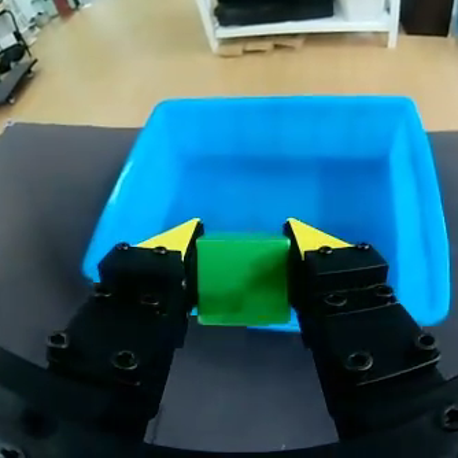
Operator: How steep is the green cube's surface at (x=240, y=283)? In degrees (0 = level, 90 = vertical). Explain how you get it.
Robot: Normal (right, down, forward): (-0.04, 0.07, -1.00)
Up: (-0.25, -0.39, -0.89)
Result: 30°.
